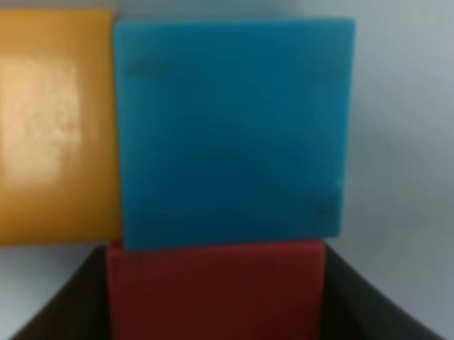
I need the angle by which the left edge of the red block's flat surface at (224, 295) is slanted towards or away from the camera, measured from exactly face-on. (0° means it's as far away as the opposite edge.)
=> 9 deg towards.
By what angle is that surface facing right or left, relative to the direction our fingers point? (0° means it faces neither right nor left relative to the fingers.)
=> 3 deg right.
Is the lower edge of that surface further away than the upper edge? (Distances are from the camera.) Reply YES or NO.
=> YES
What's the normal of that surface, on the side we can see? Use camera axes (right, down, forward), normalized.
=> x=0.14, y=0.33, z=-0.93
